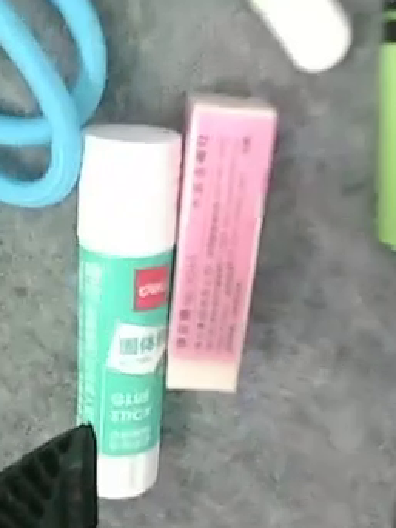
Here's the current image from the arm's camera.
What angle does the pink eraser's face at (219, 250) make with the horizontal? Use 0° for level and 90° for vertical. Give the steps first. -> Normal (right, down, forward): (0.06, 0.30, -0.95)
Up: (0.00, 0.34, -0.94)
Result: 4°
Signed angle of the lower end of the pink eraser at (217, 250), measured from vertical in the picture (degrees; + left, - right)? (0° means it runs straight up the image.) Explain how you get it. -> Ends: lower (199, 393); upper (236, 97)
Result: 7
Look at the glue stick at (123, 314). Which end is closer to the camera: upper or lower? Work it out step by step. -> Ends: lower (117, 499); upper (129, 125)
Axis, upper to lower (right, down, forward): (-0.07, 0.96, 0.27)
Result: upper
